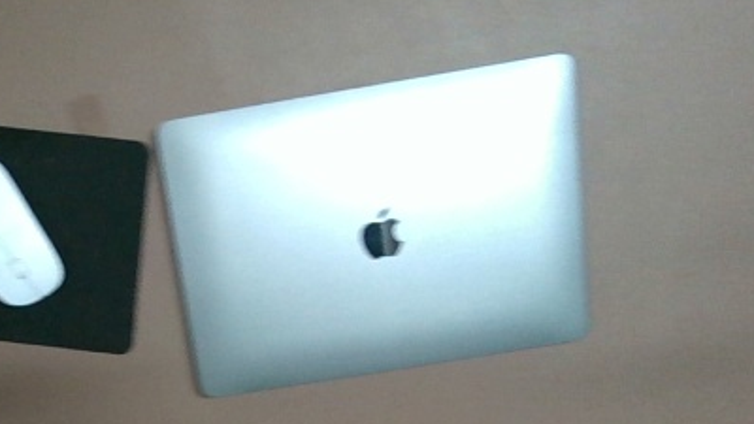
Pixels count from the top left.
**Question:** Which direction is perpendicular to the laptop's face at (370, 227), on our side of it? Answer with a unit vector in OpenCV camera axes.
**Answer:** x=0.23, y=0.00, z=-0.97

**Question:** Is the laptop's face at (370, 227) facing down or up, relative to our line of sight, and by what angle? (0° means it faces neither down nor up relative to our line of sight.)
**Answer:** 1 degree down.

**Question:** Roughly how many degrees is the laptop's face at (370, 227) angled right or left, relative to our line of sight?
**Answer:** 13 degrees right.

